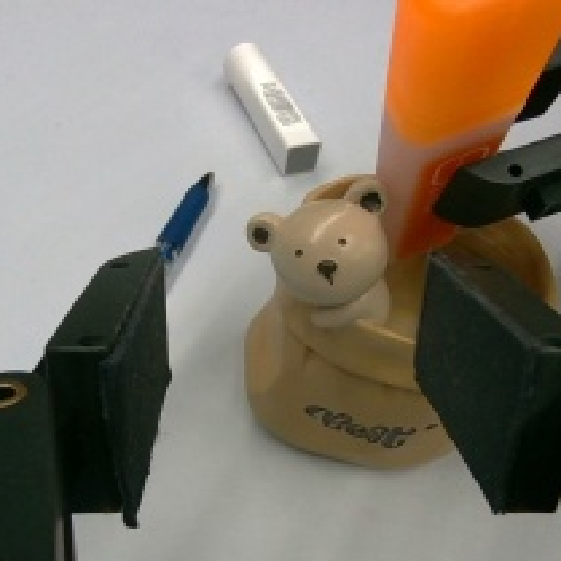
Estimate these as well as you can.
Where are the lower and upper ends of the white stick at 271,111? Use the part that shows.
309,170 and 230,49
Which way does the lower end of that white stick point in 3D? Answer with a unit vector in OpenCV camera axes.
(0.41, 0.76, -0.50)
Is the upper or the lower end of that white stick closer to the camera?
the lower end
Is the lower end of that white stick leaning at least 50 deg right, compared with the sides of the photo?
no
